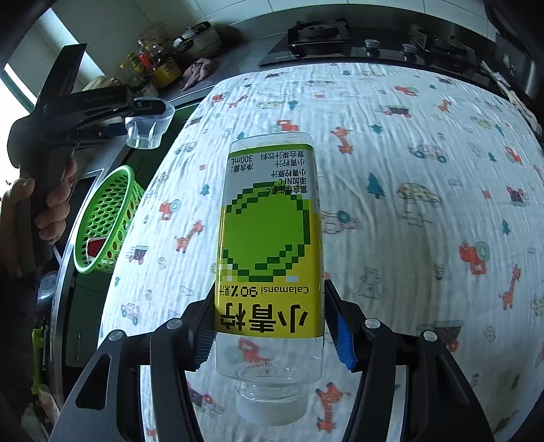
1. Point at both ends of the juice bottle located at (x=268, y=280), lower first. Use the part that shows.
(x=270, y=425) and (x=266, y=132)
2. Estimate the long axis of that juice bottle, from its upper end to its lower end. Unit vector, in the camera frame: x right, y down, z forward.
(0.01, 0.96, -0.29)
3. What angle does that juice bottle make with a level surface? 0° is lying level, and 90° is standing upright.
11°
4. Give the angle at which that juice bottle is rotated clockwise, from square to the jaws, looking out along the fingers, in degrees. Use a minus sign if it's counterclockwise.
-1
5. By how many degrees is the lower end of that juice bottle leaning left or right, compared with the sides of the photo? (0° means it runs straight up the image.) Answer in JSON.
{"direction": "right", "degrees": 1}
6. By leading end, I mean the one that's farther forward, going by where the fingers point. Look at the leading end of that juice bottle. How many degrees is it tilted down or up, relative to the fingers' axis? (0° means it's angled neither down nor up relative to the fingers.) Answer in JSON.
{"direction": "up", "degrees": 61}
